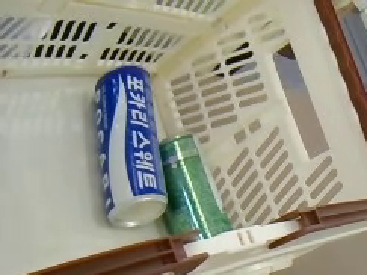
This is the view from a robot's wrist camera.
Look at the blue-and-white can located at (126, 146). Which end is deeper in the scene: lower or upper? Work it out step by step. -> Ends: upper (119, 67); lower (138, 225)
Axis, lower to upper (right, down, forward): x=-0.18, y=-0.88, z=0.44
Result: the upper end
